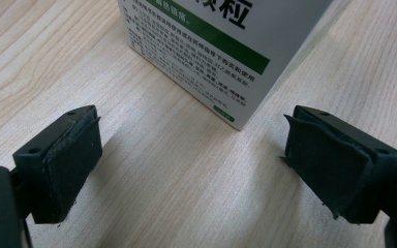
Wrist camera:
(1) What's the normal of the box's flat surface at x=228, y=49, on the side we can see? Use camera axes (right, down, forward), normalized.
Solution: [-0.63, 0.68, -0.37]
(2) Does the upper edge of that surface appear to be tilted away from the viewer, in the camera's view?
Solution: No
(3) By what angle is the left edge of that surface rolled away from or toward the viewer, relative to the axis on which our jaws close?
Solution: 41 degrees away from the viewer
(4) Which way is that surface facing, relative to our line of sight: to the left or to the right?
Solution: To the left
